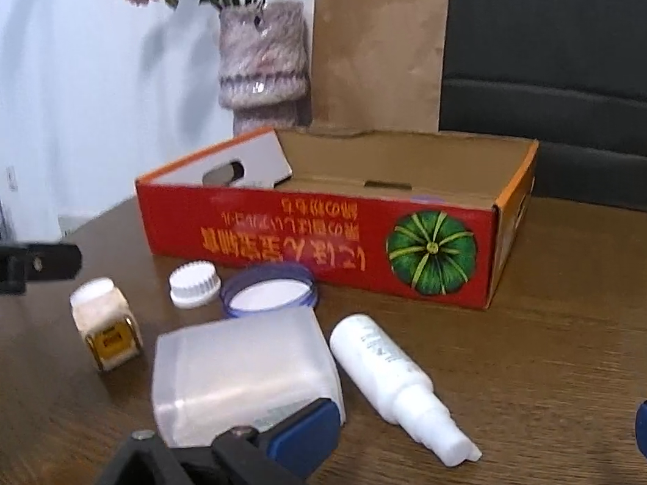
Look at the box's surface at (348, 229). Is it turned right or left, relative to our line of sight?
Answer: Left
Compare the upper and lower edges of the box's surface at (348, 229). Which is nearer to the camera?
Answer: The upper edge
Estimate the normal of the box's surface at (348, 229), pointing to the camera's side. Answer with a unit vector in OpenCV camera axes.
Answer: [-0.49, 0.44, -0.75]
